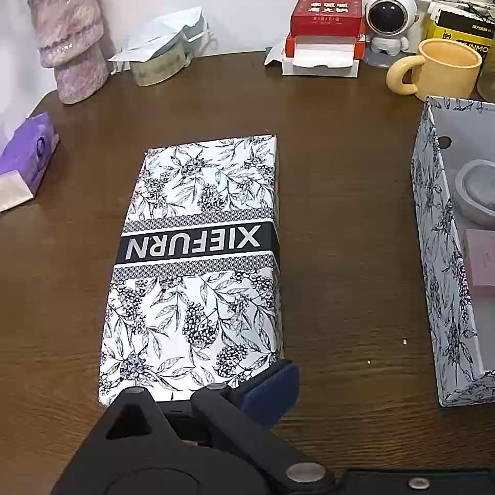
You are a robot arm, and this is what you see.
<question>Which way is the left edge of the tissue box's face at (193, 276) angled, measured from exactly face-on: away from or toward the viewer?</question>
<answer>Away from the viewer</answer>
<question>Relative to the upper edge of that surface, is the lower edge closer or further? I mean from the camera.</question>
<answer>Closer</answer>
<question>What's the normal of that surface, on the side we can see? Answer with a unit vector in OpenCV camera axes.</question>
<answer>x=-0.18, y=-0.56, z=-0.81</answer>
